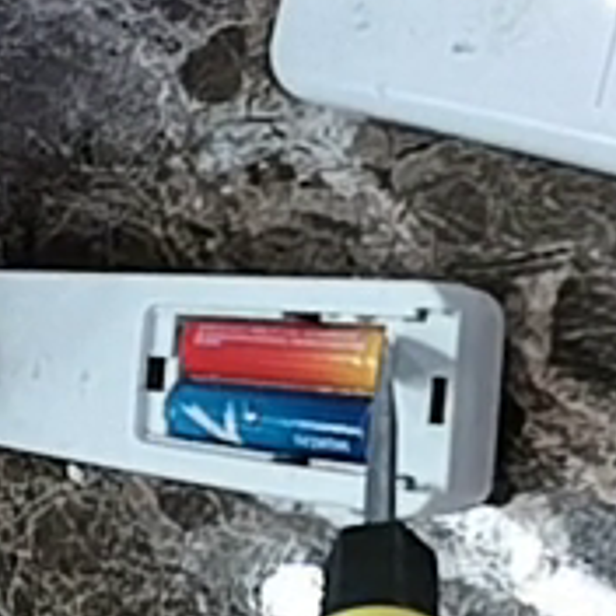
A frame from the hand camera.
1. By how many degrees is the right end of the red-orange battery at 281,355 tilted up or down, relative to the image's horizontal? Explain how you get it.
Ends: right 381,362; left 181,347
Result: 4 degrees down
